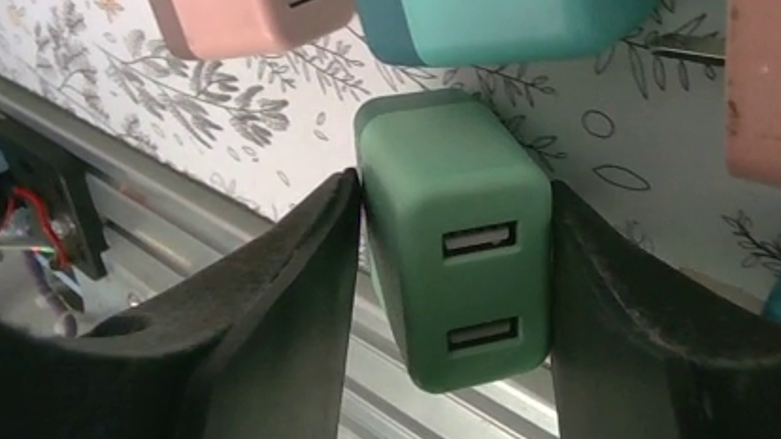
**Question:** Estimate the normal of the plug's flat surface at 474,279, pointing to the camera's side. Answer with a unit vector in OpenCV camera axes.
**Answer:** x=0.13, y=0.47, z=-0.87

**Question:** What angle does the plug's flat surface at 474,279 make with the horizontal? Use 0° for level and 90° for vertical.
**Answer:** 52°

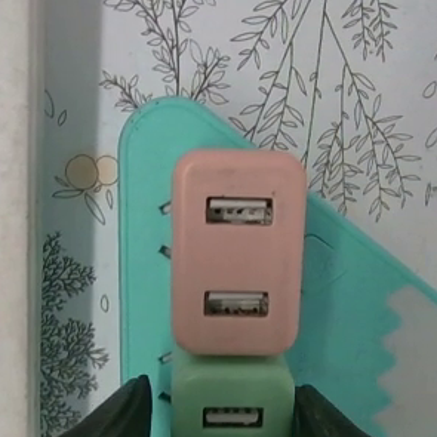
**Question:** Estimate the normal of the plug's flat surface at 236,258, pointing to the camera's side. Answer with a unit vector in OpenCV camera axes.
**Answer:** x=0.03, y=0.12, z=-0.99

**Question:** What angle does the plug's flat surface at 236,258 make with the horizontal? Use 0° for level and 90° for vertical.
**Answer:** 11°

